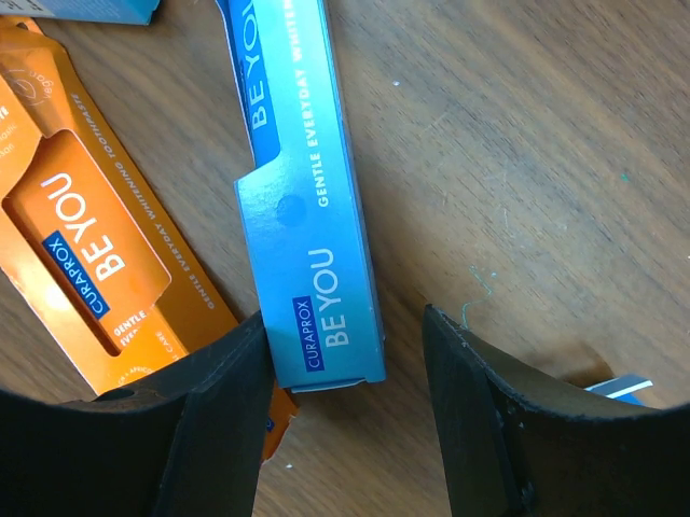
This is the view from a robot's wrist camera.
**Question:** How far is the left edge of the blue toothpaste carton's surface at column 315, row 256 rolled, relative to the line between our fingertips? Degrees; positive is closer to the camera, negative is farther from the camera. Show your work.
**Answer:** Normal (right, down, forward): [-0.15, 0.11, -0.98]
Line between the fingertips: [1.00, 0.00, -0.02]
Result: -7

